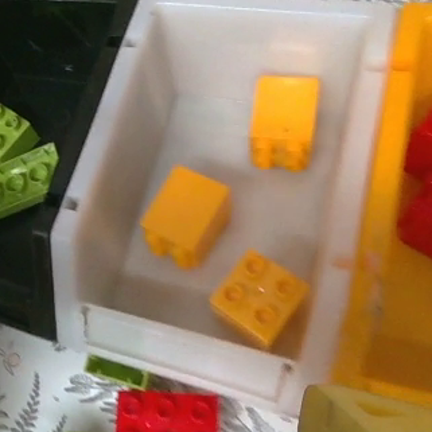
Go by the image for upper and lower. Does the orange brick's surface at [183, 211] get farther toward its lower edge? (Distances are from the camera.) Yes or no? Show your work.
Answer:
Normal (right, down, forward): (-0.03, -0.36, -0.93)
Result: No
